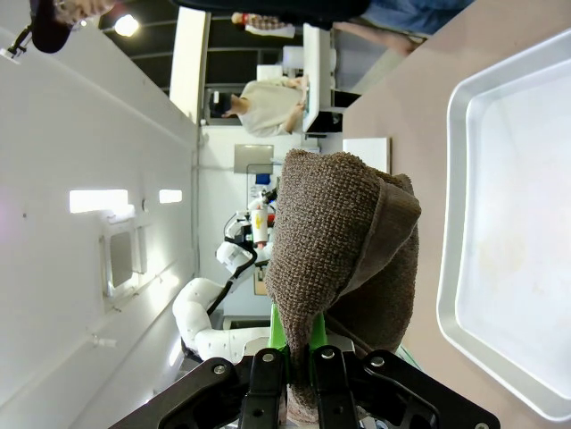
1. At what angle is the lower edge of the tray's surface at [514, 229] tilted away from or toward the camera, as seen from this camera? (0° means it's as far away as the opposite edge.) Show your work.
Normal (right, down, forward): x=-1.00, y=-0.01, z=-0.08
Result: 0°
